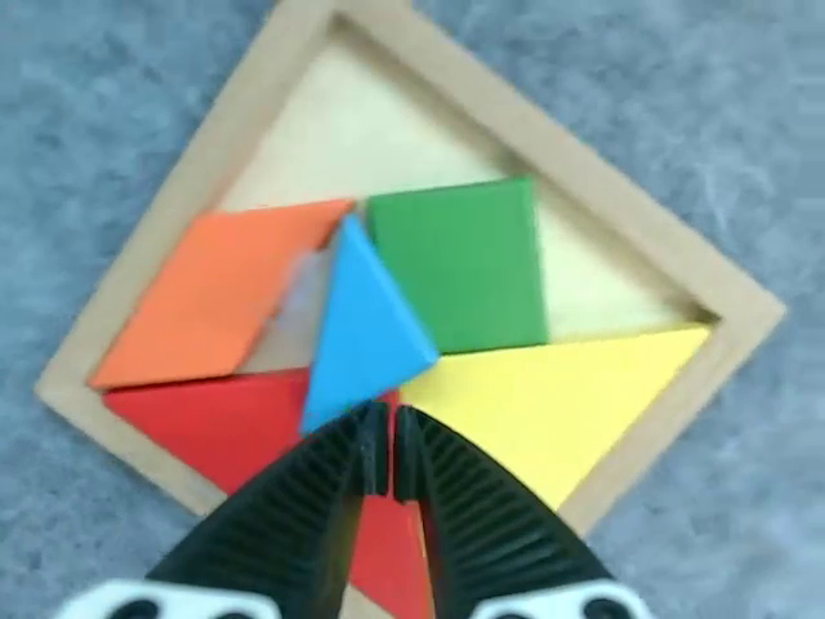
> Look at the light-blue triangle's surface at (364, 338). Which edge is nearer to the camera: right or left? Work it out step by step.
Normal (right, down, forward): [-0.29, 0.11, -0.95]
Result: right
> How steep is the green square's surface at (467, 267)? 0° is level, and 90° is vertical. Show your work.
Normal (right, down, forward): [-0.08, 0.14, -0.99]
Up: [-0.07, 0.15, -0.99]
Result: 1°
